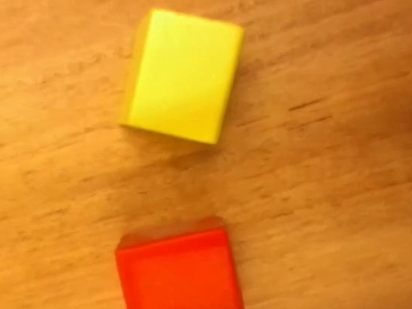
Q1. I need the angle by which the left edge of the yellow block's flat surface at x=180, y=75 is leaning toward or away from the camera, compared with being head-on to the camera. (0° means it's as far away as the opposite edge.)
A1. Toward by 2 degrees.

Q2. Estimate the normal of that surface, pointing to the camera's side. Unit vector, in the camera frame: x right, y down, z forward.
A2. (0.08, 0.03, -1.00)

